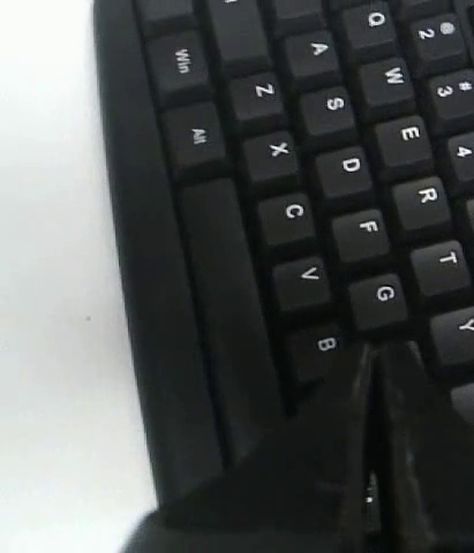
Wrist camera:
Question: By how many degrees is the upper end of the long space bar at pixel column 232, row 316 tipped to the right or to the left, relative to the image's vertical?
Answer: Left by 11 degrees

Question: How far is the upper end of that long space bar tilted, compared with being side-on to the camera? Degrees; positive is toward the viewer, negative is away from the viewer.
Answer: -10

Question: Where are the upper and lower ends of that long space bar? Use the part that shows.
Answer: column 205, row 182 and column 259, row 454

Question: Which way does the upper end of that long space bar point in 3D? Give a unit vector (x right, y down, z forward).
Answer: [-0.20, -0.96, 0.22]

